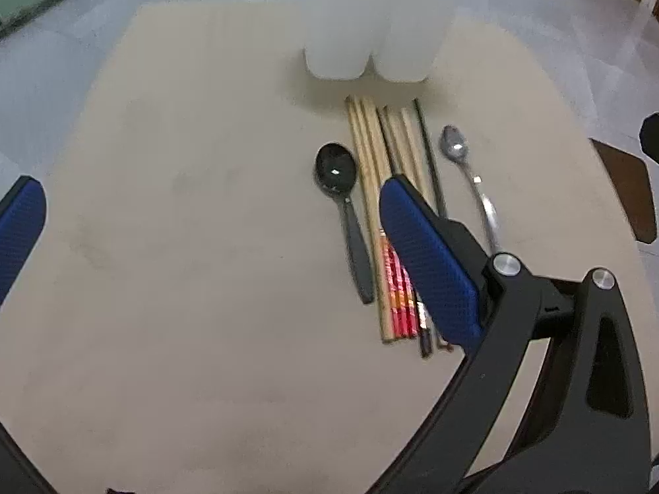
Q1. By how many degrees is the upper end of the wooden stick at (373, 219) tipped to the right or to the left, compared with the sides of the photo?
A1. 8° left

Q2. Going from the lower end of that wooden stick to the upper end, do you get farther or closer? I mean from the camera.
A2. farther

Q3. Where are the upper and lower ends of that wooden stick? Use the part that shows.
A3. (350, 96) and (387, 341)

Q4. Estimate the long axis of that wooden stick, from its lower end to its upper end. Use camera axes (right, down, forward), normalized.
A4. [-0.08, -0.90, 0.42]

